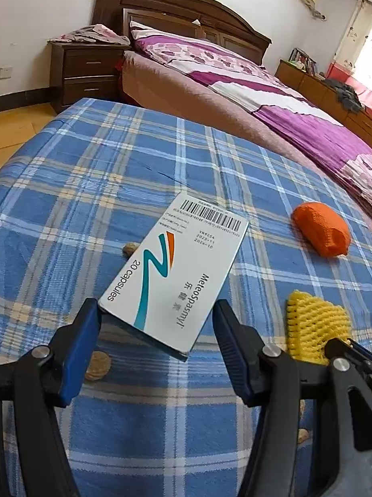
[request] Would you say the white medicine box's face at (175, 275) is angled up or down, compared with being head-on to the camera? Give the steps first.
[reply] Normal (right, down, forward): (0.13, -0.57, -0.81)
Result: Up
